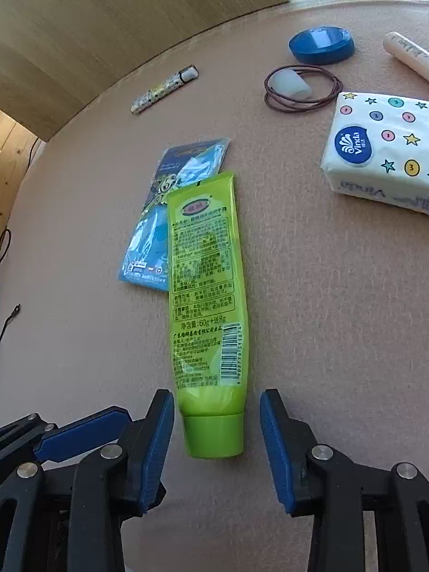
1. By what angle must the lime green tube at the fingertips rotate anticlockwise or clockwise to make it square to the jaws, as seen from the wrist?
turn it clockwise by 4 deg
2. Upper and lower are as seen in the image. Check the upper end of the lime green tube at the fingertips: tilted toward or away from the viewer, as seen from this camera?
away
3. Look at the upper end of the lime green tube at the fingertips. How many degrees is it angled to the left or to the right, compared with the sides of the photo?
left by 3 deg
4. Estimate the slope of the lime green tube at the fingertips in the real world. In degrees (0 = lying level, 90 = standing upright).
4 deg
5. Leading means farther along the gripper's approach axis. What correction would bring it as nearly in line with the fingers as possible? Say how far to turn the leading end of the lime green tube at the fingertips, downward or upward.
turn it down by 59 deg
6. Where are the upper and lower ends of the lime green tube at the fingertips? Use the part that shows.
(200, 172) and (216, 458)
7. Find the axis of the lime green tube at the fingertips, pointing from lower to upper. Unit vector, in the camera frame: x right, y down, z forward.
x=-0.06, y=-0.91, z=0.40
